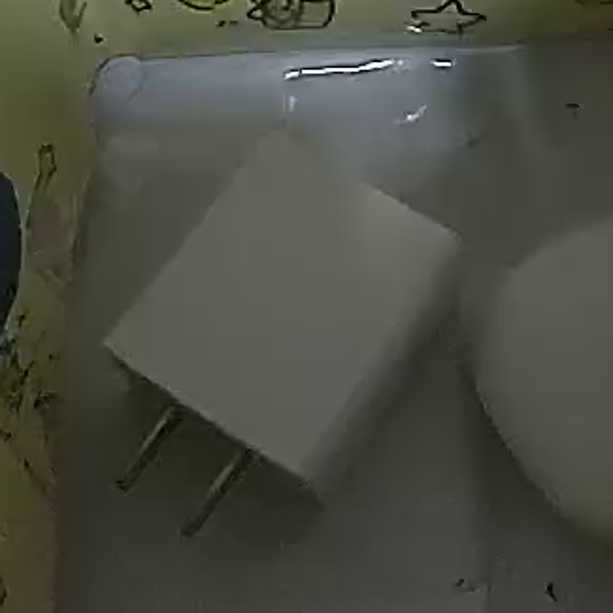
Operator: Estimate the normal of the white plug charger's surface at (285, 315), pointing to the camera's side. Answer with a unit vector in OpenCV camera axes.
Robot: (-0.02, -0.31, -0.95)
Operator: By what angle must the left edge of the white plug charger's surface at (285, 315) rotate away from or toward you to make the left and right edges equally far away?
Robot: turn it 2 degrees toward me
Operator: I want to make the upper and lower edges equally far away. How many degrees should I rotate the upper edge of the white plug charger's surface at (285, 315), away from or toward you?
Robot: turn it 18 degrees toward me
